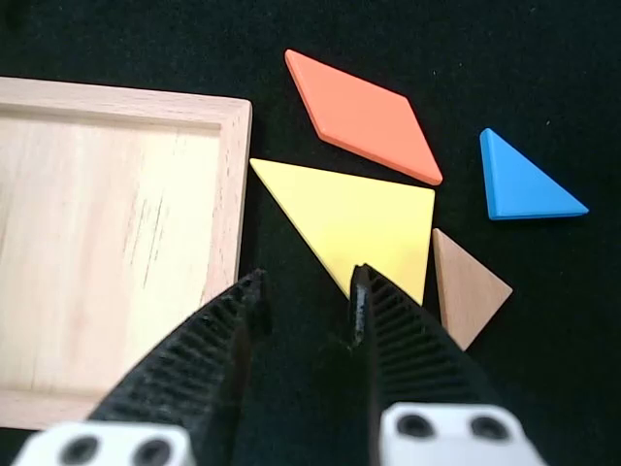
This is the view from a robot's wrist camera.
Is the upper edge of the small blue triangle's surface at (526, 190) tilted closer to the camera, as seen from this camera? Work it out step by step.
Normal (right, down, forward): (0.03, -0.14, -0.99)
Result: No
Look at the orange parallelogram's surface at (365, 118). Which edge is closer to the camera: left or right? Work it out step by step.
Normal (right, down, forward): (0.09, -0.15, -0.98)
Result: Left
